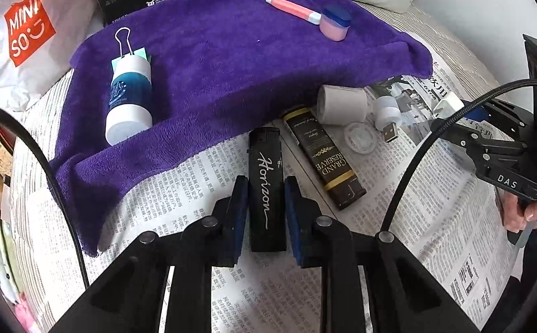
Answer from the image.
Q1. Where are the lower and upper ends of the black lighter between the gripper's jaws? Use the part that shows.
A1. 268,251 and 265,127

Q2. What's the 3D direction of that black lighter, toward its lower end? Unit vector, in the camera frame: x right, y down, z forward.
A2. [0.03, 0.96, -0.29]

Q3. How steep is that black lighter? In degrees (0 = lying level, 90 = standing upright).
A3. 3°

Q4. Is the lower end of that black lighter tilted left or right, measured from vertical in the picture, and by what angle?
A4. 1° right

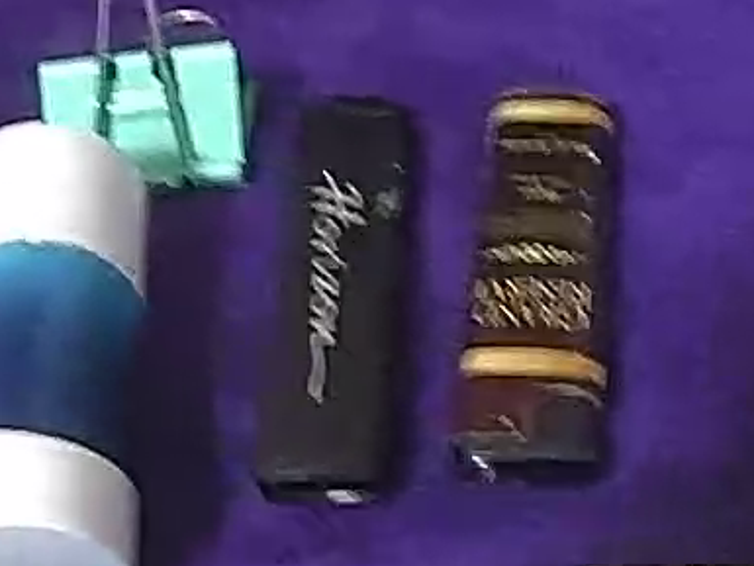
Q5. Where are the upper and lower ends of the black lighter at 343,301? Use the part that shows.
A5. 372,98 and 322,505

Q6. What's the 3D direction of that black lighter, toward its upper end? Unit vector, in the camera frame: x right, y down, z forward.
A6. [0.09, -0.82, 0.57]

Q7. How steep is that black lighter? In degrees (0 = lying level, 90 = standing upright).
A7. 0°

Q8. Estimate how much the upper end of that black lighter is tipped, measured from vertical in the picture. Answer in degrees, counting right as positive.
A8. 7

